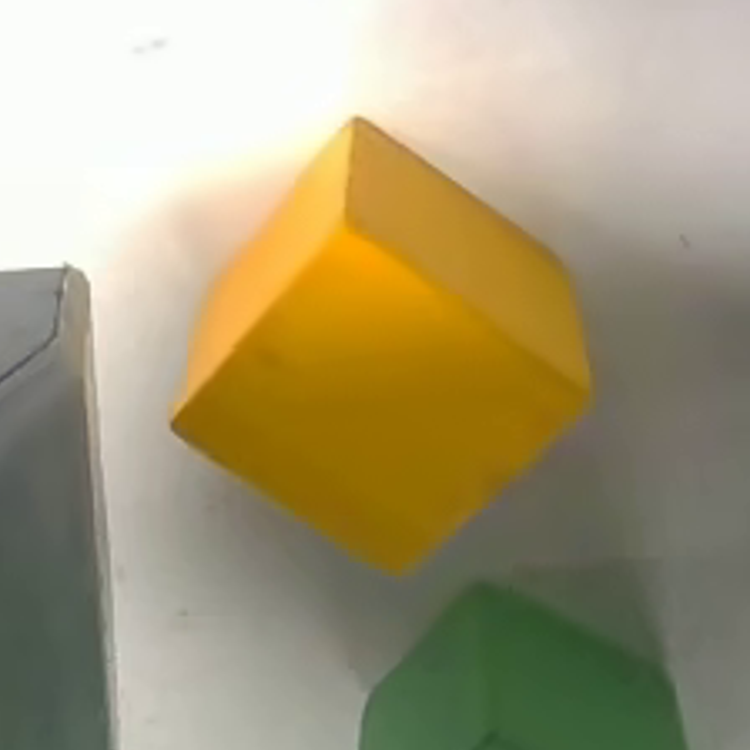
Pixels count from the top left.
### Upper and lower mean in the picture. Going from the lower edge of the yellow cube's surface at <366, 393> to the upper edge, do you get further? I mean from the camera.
no

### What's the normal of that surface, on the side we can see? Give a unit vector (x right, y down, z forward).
x=-0.05, y=0.50, z=-0.86

